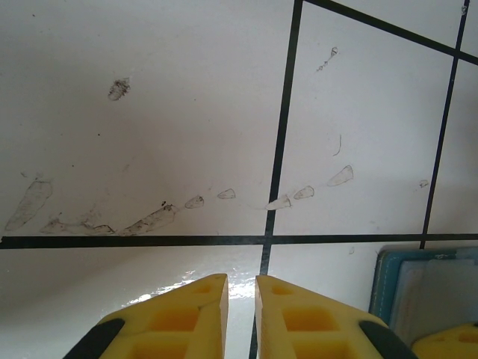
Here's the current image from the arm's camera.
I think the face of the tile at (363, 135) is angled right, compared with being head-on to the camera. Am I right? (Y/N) Y
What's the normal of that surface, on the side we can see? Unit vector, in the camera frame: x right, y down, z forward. x=0.38, y=0.13, z=-0.91
